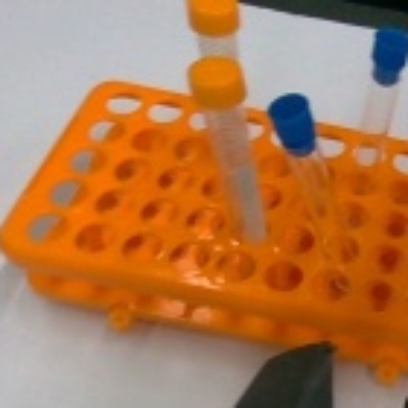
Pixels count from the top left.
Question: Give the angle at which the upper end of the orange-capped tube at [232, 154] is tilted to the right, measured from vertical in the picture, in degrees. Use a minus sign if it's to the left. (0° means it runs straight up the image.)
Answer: -13

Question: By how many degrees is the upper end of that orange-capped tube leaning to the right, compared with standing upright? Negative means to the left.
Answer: -3

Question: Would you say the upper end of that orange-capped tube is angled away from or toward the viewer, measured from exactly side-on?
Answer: Toward.

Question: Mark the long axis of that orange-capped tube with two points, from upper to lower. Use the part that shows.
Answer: [210, 58] and [253, 242]

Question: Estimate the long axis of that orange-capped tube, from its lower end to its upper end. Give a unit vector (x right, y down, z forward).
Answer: [-0.20, -0.72, -0.67]

